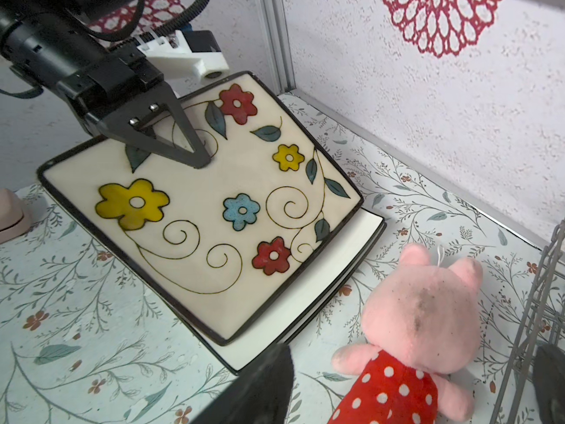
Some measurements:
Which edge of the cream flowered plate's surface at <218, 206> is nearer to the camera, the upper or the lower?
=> Lower
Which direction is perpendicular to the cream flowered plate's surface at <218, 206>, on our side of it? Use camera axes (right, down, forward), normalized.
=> (0.17, -0.26, -0.95)
